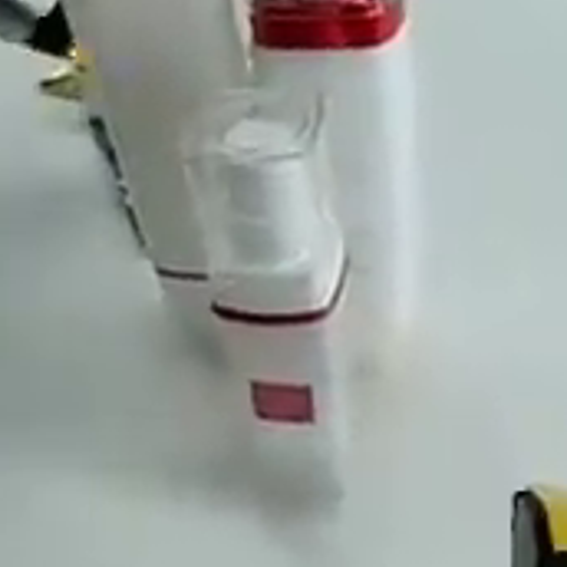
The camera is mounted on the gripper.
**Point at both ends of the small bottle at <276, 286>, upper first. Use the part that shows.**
<242, 90> and <303, 483>

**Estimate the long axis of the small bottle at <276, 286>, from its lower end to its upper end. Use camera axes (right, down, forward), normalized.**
[-0.12, -0.79, -0.60]

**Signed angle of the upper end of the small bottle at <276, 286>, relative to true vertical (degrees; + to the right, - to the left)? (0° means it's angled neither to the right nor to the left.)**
0

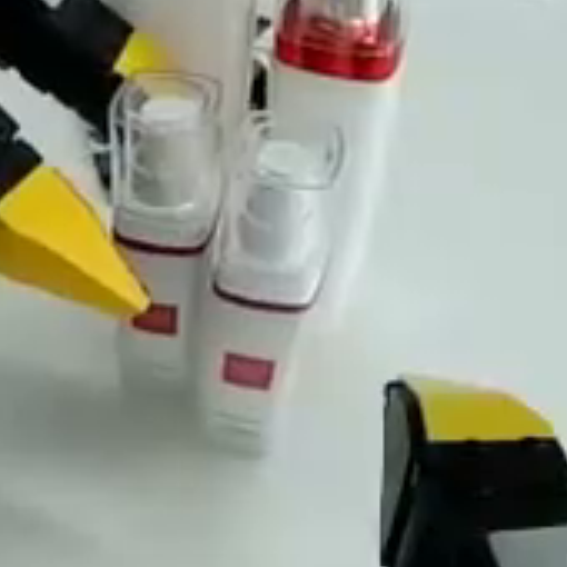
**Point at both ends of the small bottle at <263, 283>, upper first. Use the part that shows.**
<295, 117> and <220, 445>

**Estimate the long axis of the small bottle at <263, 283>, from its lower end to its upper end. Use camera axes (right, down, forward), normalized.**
[0.17, -0.74, -0.65]

